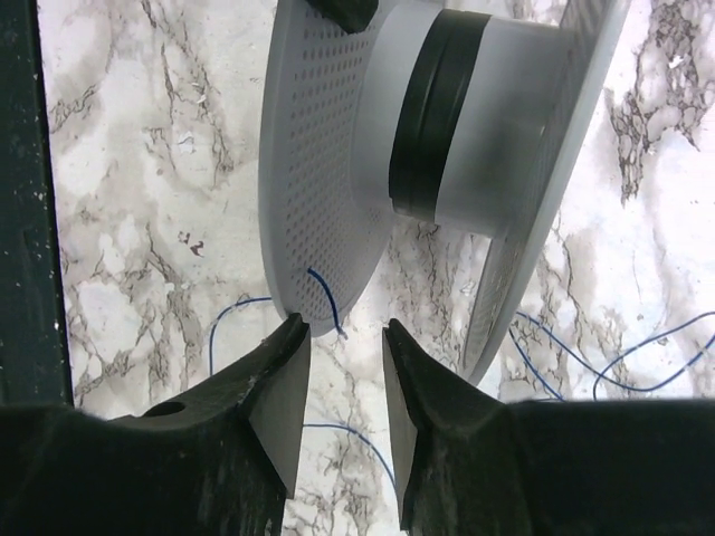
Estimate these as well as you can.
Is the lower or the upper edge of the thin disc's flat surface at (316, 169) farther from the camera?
lower
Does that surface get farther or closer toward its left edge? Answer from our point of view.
closer
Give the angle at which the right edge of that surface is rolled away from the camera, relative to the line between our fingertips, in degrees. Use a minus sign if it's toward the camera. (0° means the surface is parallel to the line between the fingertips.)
67
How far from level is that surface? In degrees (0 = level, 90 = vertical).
71°
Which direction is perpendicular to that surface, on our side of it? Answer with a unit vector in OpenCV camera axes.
[0.92, 0.28, -0.28]
